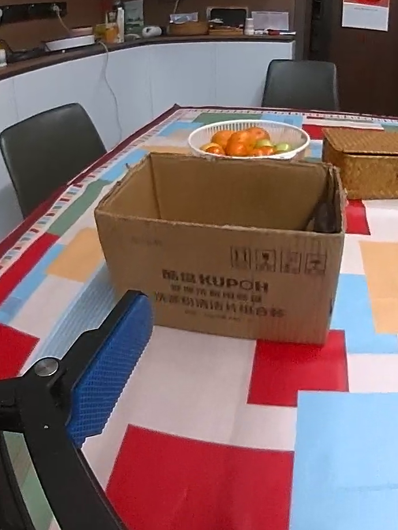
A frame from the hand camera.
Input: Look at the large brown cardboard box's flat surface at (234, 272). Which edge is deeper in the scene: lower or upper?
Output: lower
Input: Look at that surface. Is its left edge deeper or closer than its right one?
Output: deeper
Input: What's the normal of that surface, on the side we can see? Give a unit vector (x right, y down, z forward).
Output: x=-0.28, y=0.65, z=-0.71
